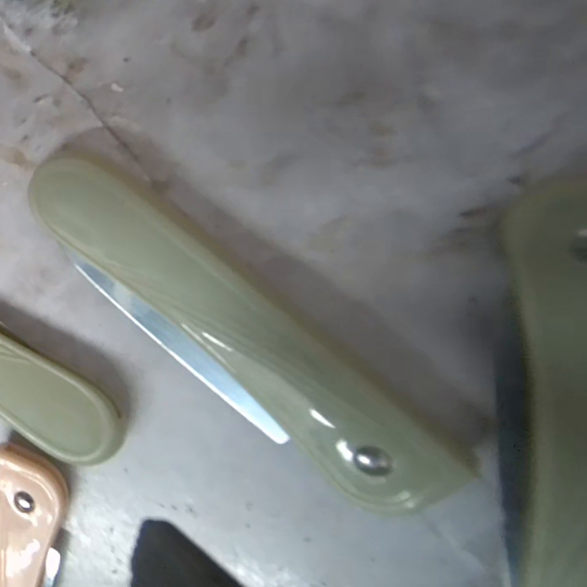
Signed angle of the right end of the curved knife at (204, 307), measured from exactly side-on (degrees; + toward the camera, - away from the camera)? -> -3
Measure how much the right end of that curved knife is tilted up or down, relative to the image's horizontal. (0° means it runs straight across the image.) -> Down by 39 degrees.
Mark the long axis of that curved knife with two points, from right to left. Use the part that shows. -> (441, 502) and (37, 170)
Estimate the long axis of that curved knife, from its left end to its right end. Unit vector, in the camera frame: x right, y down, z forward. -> (0.75, 0.65, 0.11)
